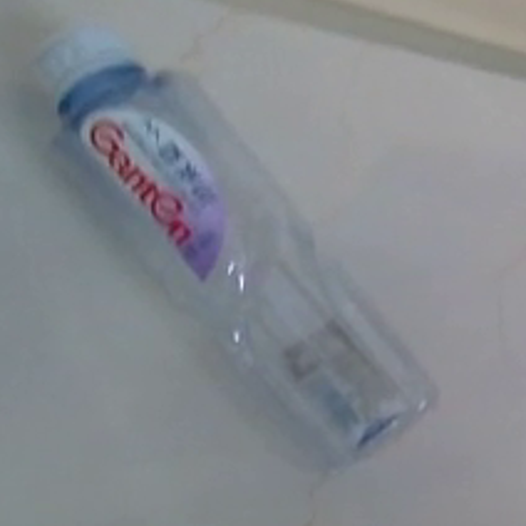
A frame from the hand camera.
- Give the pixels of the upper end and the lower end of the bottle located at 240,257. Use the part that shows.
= 61,35 and 387,441
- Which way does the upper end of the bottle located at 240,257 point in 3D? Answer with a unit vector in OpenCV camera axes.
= (-0.57, -0.80, 0.16)
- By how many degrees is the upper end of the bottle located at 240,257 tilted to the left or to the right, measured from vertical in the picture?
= To the left by 39°
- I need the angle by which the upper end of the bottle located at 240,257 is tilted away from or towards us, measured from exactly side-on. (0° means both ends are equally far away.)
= Away from us by 11°
